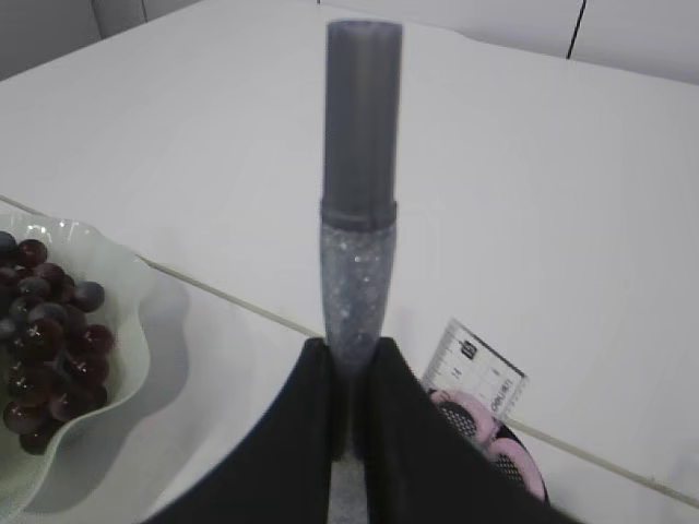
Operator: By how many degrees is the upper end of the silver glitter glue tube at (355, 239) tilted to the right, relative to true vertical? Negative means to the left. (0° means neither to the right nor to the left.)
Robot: 1
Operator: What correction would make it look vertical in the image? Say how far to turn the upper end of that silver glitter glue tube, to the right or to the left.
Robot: Turn it 2° to the left
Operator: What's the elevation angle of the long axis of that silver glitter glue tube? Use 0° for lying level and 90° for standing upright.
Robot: 73°
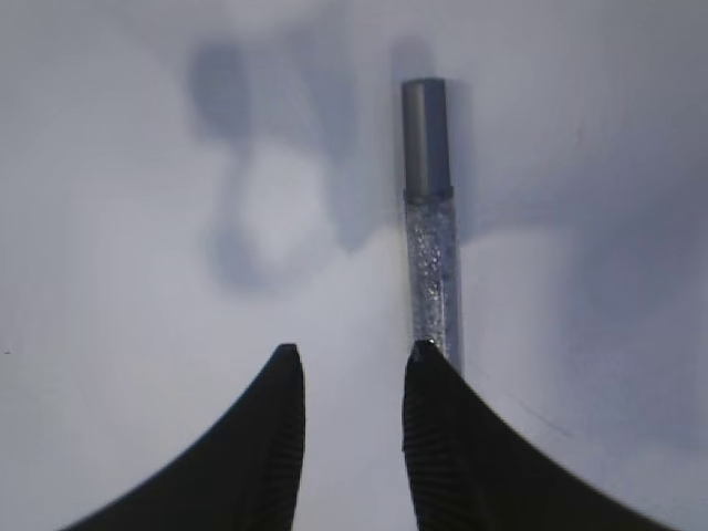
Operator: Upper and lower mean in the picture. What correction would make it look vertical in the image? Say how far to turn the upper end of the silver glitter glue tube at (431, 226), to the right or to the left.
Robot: Turn it 3° to the right
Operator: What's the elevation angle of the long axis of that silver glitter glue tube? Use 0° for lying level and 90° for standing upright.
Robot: 1°
